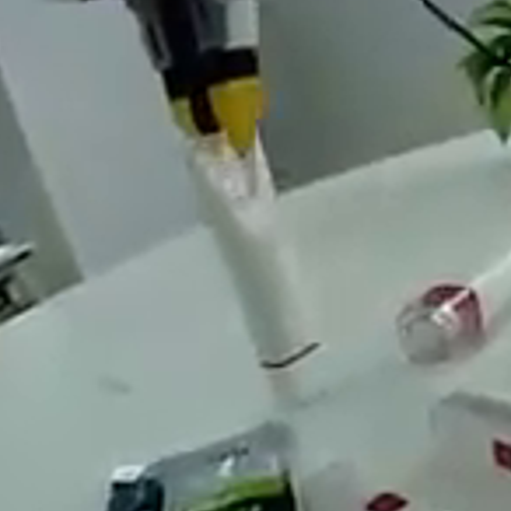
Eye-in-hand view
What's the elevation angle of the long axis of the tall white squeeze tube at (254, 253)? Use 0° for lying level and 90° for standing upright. 88 degrees
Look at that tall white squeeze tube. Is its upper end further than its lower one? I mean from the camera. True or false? false
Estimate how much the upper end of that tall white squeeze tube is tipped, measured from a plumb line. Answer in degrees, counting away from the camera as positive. 2
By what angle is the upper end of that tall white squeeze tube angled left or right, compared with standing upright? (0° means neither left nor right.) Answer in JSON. {"direction": "left", "degrees": 1}
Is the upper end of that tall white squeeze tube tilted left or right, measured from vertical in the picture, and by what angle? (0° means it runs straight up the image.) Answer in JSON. {"direction": "left", "degrees": 19}
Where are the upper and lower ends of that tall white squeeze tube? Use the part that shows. (213, 135) and (294, 373)
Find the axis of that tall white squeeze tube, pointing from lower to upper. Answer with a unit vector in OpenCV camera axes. [-0.31, -0.94, -0.17]
